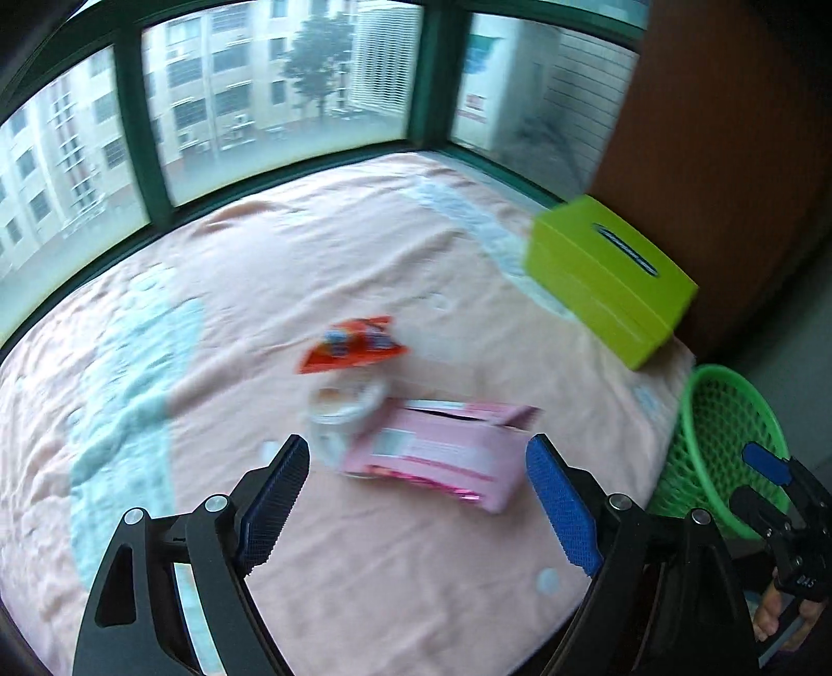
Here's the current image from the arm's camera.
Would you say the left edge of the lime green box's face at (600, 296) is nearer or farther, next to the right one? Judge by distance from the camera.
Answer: farther
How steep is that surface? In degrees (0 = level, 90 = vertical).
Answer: 84 degrees
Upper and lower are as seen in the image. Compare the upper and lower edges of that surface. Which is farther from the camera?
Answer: the lower edge
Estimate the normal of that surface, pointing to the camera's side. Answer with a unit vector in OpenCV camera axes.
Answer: (-0.82, 0.47, -0.34)
